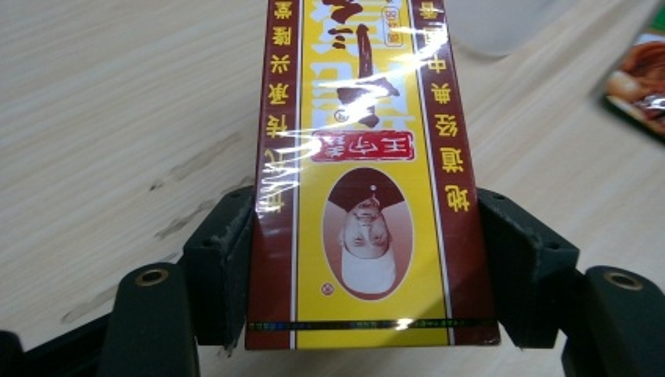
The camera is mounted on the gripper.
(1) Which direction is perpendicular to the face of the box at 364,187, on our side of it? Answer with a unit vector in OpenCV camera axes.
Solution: [0.02, -0.34, -0.94]
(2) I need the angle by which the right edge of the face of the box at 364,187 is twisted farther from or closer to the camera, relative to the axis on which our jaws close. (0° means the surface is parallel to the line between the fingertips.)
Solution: 1 degree farther
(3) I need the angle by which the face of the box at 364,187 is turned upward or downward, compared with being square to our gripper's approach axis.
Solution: 38 degrees up
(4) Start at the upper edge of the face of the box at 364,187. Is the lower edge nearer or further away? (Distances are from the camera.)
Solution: Nearer
